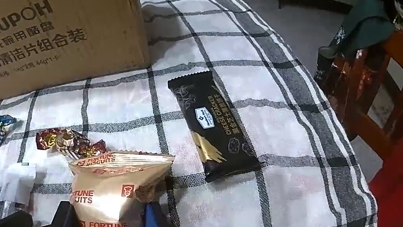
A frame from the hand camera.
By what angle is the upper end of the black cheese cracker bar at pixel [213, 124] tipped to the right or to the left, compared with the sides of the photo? to the left by 24°
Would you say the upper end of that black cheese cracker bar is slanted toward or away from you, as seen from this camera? away from me
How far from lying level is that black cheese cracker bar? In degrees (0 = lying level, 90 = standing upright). 0°
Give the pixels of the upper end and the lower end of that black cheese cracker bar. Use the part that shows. [186, 69] and [235, 182]
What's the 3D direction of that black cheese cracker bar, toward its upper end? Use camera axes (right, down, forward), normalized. [-0.33, -0.74, 0.59]
